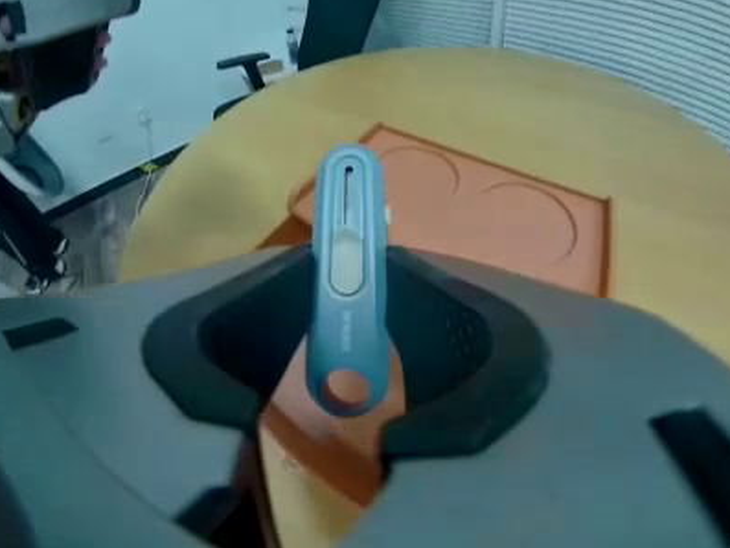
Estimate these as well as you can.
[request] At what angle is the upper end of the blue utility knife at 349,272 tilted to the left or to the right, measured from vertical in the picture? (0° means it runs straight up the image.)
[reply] 2 degrees to the right
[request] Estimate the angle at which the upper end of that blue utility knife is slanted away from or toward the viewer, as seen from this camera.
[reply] 5 degrees toward the viewer
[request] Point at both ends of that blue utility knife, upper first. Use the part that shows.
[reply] 354,145 and 343,415
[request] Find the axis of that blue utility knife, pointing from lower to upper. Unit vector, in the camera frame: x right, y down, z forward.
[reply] [0.03, -1.00, -0.07]
